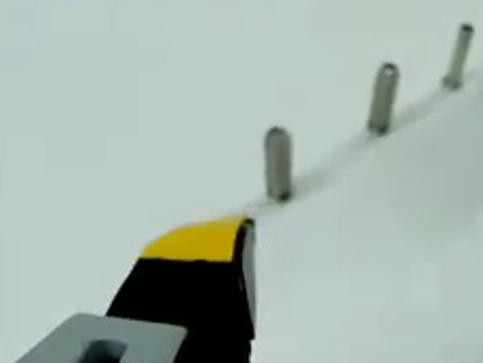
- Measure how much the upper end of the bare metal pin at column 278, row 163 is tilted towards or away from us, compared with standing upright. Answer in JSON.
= {"direction": "away", "degrees": 3}
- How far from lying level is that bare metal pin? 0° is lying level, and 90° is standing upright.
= 87 degrees
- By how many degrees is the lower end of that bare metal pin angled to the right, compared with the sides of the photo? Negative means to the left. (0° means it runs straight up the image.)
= 3
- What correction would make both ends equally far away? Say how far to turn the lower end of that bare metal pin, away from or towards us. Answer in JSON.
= {"turn": "towards", "degrees": 51}
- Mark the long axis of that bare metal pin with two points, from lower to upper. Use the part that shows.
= column 280, row 199 and column 276, row 127
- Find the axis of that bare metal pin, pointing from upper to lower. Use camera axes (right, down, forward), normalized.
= [0.08, 0.61, 0.79]
